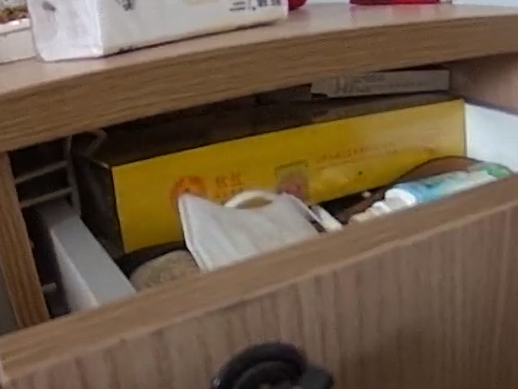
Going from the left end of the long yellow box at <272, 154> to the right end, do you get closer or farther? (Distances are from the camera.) Farther
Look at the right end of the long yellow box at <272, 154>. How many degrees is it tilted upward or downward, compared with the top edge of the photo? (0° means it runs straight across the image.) Up by 10 degrees
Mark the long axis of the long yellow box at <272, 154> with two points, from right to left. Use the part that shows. <467, 124> and <78, 191>
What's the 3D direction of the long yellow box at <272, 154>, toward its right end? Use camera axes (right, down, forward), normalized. [0.85, -0.18, 0.49]
